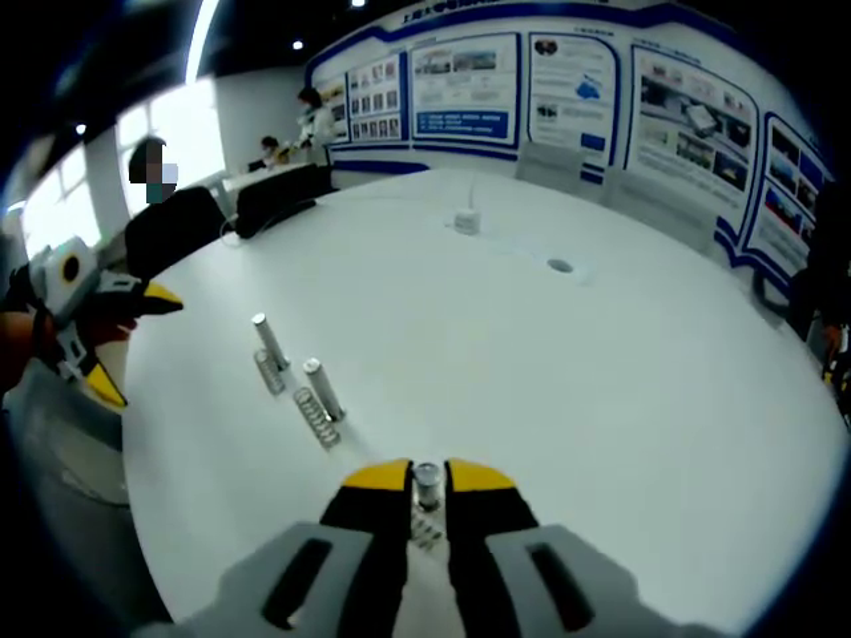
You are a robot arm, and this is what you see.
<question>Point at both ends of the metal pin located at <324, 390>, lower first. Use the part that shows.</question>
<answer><340, 420> and <309, 359></answer>
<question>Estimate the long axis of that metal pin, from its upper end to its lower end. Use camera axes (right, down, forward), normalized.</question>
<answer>x=0.04, y=0.77, z=0.63</answer>
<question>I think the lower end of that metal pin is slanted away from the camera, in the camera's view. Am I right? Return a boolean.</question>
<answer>True</answer>
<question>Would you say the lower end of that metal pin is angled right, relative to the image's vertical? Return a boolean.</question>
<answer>True</answer>
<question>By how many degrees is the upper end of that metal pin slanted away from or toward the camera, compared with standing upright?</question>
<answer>Away from the camera by 1°.</answer>
